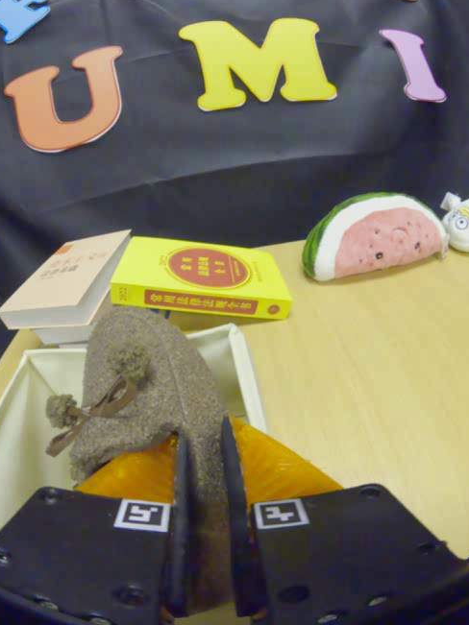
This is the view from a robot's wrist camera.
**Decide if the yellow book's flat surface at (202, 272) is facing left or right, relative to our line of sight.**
Right.

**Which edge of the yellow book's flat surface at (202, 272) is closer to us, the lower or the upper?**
Lower.

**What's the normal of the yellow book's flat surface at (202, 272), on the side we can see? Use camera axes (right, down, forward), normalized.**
(0.21, -0.74, -0.64)

